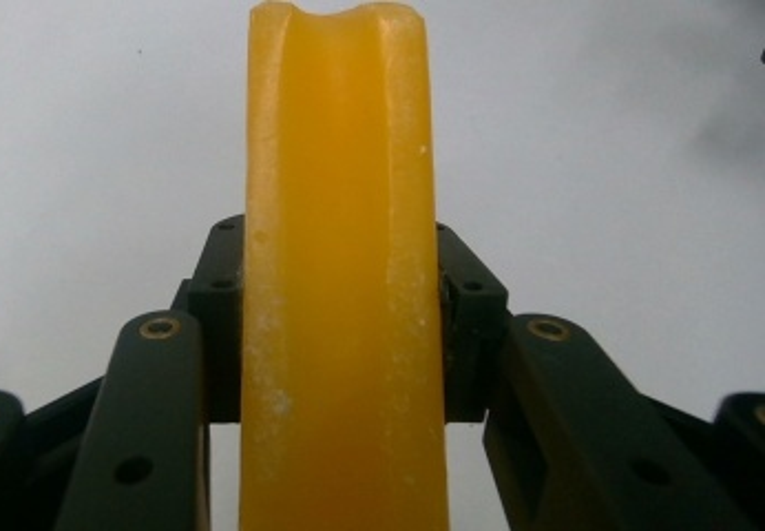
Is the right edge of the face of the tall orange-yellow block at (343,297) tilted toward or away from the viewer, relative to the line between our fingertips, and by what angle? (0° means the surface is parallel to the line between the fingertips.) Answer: 1 degree away
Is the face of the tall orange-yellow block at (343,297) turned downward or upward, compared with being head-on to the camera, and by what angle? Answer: 9 degrees up
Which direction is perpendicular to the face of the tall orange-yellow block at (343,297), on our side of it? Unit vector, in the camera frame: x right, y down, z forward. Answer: [0.19, -0.22, -0.96]
